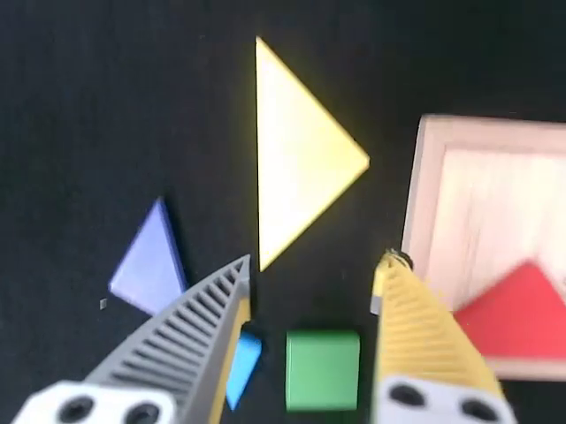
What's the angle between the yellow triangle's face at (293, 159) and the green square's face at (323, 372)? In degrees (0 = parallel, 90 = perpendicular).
3 degrees
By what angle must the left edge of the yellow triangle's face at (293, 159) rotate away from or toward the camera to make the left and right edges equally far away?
turn it away from the camera by 3 degrees
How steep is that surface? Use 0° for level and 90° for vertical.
1 degree
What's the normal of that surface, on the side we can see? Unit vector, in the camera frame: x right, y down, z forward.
x=0.03, y=0.22, z=-0.97
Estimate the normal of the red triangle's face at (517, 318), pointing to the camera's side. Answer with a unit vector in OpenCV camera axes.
x=0.03, y=0.29, z=-0.96
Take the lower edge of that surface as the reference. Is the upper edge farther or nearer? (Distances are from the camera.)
nearer
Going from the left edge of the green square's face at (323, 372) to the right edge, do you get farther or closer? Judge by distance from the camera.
farther
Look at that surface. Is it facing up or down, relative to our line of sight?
down
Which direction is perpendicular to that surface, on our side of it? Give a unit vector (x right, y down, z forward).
x=0.08, y=0.22, z=-0.97
